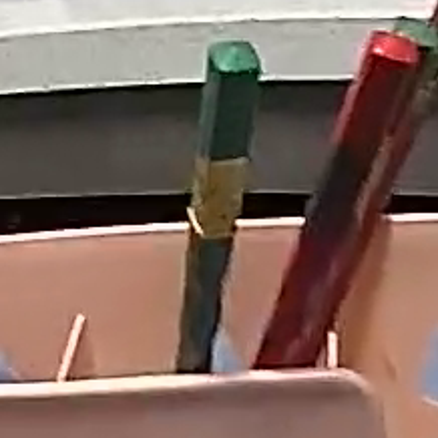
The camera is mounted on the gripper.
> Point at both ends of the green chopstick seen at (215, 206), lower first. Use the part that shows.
(192, 374) and (239, 40)
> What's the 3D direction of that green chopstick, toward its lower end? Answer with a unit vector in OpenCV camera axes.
x=-0.09, y=0.66, z=0.75
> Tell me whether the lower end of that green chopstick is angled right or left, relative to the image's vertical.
Left
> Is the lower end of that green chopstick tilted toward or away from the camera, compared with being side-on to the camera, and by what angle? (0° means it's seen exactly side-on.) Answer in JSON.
{"direction": "away", "degrees": 49}
